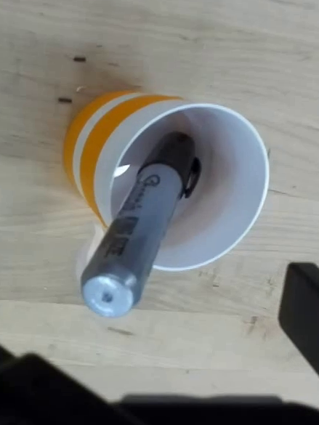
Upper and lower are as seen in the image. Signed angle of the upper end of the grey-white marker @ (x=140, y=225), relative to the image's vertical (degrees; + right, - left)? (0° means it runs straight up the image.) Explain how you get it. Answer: Ends: upper (x=188, y=135); lower (x=94, y=311)
Result: 28
